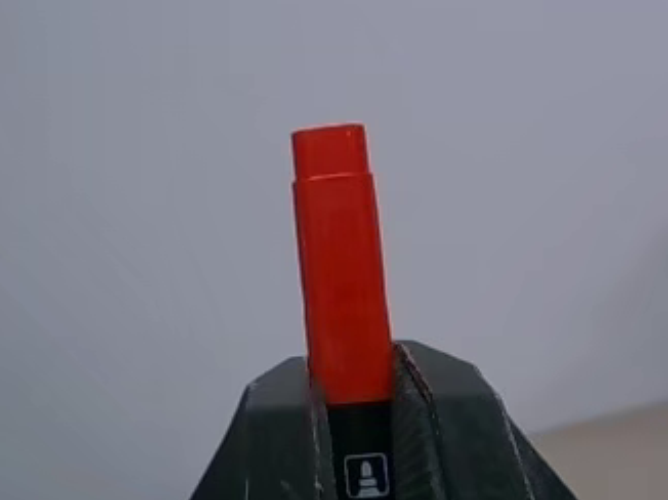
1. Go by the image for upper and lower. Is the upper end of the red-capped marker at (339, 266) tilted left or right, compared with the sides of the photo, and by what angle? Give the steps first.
Ends: upper (326, 126); lower (353, 404)
Result: Left by 6°.
